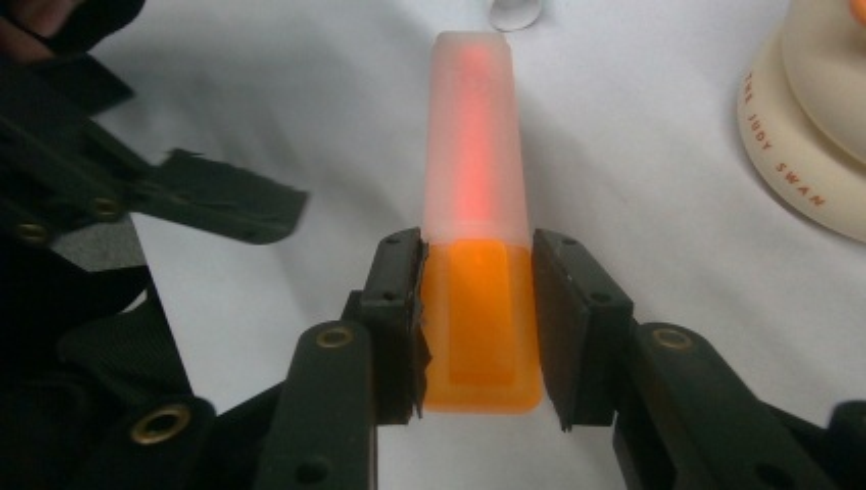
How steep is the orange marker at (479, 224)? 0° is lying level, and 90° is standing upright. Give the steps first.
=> Ends: lower (488, 412); upper (470, 30)
Axis, upper to lower (right, down, forward): (-0.01, 0.87, -0.49)
Up: (-0.21, -0.34, -0.92)
Result: 9 degrees.
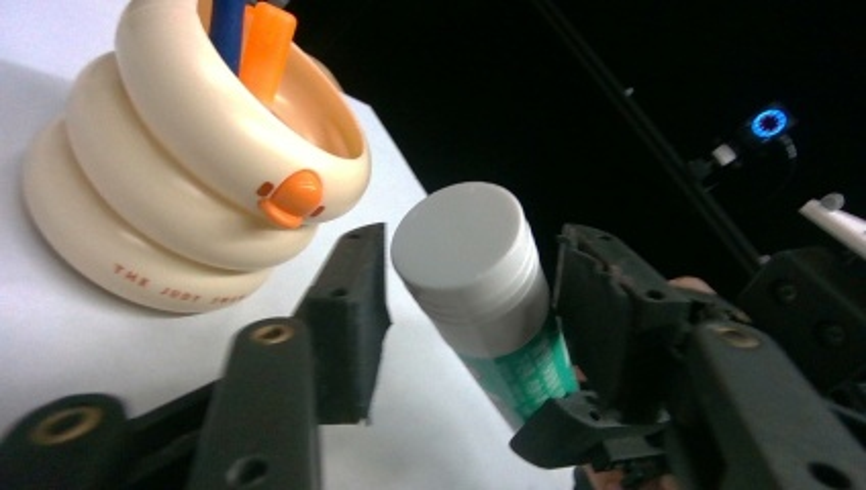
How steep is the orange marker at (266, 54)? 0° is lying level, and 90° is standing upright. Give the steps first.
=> Ends: upper (277, 6); lower (255, 100)
Axis, lower to upper (right, down, forward): (0.36, -0.86, -0.36)
Up: (0.76, -0.57, -0.33)
Result: 62 degrees.
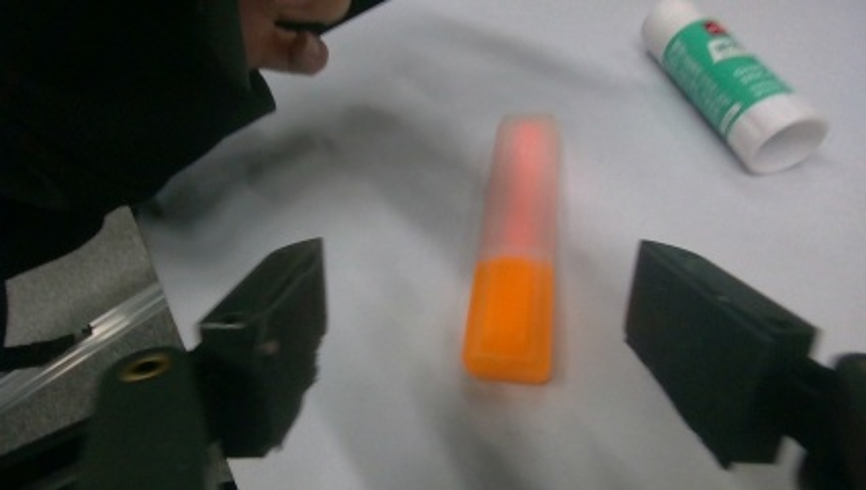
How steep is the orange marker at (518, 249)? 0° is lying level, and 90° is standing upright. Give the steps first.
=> Ends: upper (533, 116); lower (501, 381)
Axis, lower to upper (right, down, forward): (0.21, -0.78, 0.59)
Up: (-0.21, -0.59, -0.78)
Result: 2 degrees.
